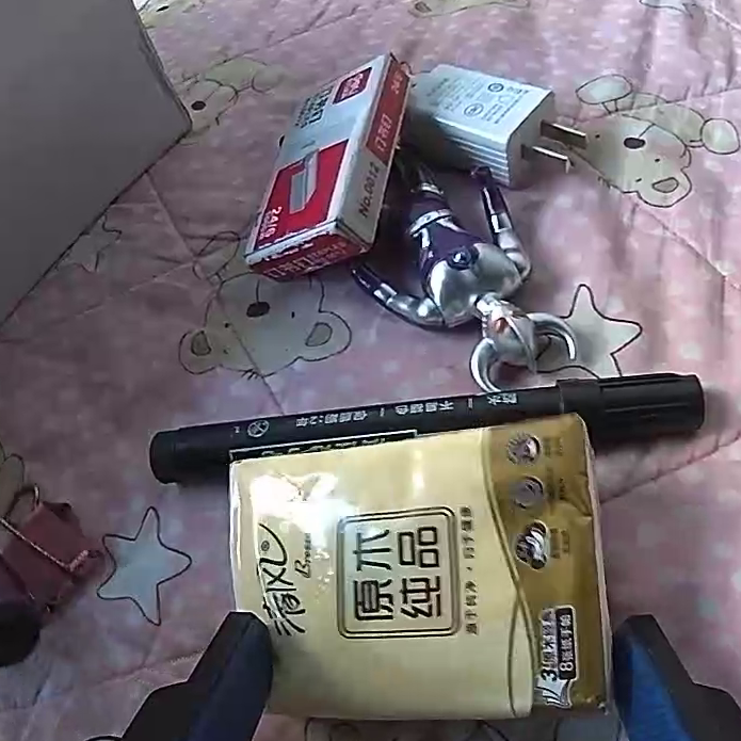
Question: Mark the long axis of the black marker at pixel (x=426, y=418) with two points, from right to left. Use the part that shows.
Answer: (x=705, y=393) and (x=147, y=448)

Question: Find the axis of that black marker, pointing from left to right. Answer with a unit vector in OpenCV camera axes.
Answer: (0.98, -0.11, -0.19)

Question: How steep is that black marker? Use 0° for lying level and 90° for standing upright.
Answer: 1°.

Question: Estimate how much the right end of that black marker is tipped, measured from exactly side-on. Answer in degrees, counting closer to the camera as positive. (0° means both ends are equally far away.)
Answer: 8

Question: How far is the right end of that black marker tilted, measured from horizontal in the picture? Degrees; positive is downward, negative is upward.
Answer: -6

